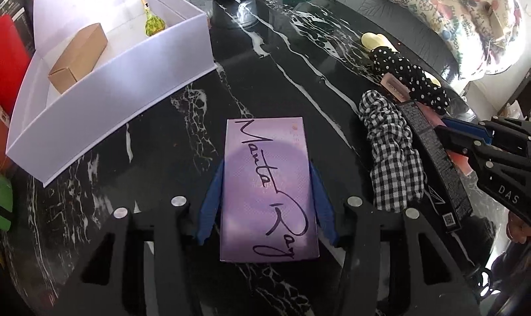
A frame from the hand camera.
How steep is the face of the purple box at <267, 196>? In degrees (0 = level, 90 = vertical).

1°

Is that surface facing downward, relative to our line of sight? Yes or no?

no

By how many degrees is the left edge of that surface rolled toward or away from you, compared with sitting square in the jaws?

1° toward

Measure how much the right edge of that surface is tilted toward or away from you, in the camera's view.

2° away

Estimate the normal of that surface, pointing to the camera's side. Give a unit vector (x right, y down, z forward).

[0.03, -0.40, -0.91]

